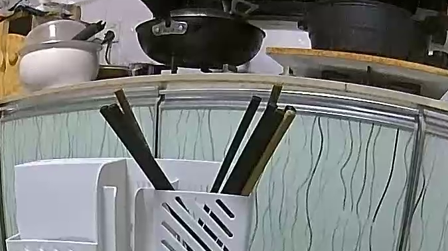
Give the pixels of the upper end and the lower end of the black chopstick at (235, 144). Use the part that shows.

(257, 96) and (213, 192)

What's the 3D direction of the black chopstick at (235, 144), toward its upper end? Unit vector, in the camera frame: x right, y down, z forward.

x=0.33, y=-0.82, z=-0.46

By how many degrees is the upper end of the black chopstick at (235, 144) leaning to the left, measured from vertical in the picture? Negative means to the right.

-25

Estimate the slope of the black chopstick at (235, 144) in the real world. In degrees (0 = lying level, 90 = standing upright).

58°.

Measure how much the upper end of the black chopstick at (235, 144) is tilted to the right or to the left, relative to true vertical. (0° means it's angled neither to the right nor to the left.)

18° right.

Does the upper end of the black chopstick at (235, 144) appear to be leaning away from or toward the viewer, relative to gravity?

Toward.

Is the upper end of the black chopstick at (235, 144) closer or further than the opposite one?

Closer.

